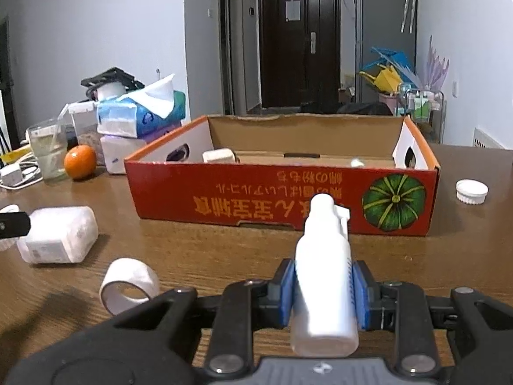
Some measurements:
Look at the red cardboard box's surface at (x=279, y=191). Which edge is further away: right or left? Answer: left
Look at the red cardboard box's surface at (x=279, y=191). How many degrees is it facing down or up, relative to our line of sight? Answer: 28° down
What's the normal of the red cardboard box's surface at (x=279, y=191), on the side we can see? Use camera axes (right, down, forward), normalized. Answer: (-0.28, 0.47, -0.84)
